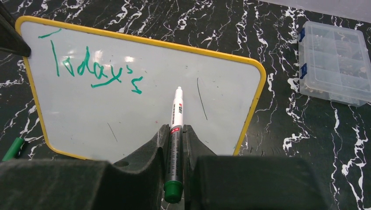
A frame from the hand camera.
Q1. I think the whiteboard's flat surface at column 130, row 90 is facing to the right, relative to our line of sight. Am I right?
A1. No.

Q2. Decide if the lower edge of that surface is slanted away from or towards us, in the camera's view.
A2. Away from us.

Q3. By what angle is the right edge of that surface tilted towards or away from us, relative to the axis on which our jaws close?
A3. Towards us by 11 degrees.

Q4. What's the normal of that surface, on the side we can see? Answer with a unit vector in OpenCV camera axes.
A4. x=-0.18, y=0.44, z=-0.88

